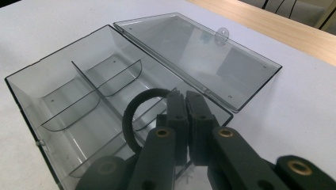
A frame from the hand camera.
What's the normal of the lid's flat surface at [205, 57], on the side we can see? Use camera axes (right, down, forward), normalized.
[-0.06, -0.56, -0.83]
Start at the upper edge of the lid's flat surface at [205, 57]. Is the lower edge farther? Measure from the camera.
no
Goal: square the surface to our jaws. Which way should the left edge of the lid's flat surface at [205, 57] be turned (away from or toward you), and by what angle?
turn it 4 degrees toward me
